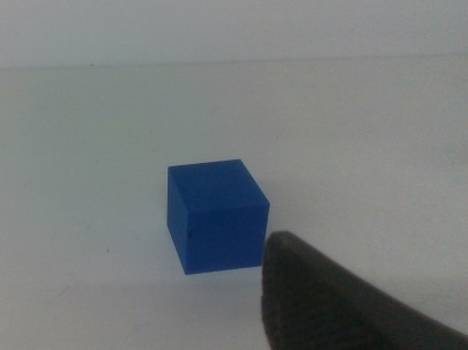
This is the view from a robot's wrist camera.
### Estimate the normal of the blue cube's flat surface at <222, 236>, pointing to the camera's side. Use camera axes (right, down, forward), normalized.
[0.28, 0.60, -0.75]

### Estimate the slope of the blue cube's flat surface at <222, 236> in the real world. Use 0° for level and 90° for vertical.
86 degrees

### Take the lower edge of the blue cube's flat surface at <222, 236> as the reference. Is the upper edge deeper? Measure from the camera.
no

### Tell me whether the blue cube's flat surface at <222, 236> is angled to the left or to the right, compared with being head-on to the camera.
to the right

